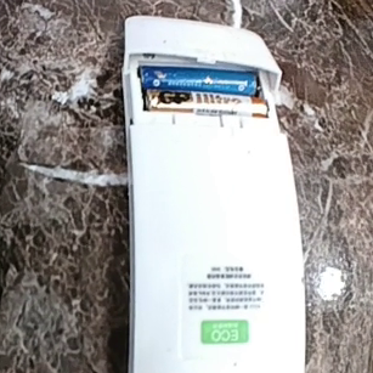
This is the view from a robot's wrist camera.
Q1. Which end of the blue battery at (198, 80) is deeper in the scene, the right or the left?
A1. right

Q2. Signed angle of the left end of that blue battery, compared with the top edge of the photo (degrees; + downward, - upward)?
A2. -4

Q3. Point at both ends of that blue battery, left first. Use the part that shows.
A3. (140, 78) and (257, 85)

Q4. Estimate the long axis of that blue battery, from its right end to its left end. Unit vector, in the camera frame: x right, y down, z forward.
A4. (-0.98, -0.02, -0.19)

